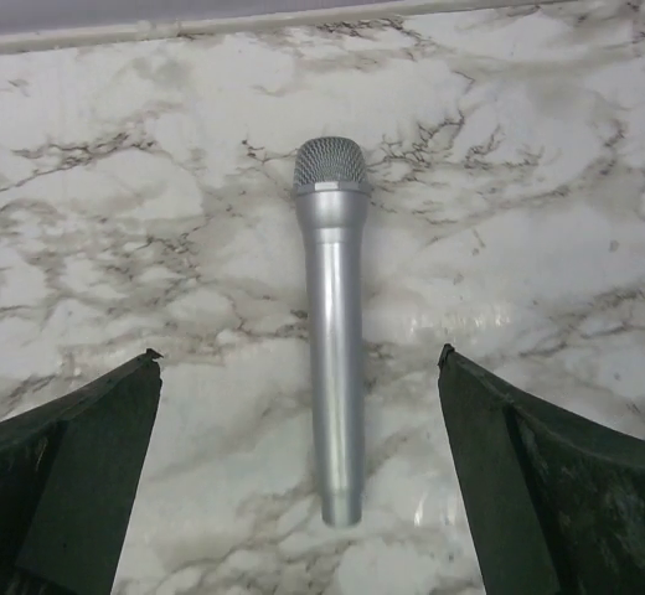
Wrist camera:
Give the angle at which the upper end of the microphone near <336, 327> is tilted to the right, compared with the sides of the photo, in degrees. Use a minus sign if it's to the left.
-2
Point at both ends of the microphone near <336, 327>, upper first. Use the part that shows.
<331, 136> and <341, 526>
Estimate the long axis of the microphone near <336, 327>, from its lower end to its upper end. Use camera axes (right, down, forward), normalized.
x=-0.03, y=-1.00, z=-0.03
